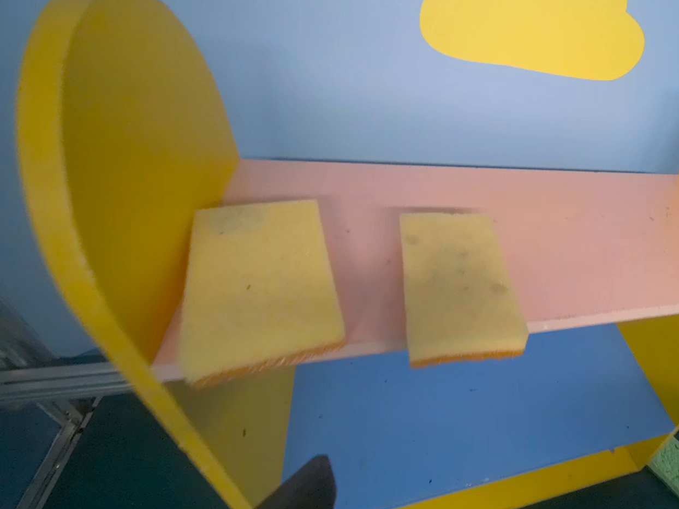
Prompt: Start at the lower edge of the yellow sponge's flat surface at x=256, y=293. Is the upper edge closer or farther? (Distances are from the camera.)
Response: Farther

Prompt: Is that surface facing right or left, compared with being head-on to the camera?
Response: Left

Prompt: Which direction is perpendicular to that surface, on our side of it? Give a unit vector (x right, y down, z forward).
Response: [-0.07, -0.71, -0.71]

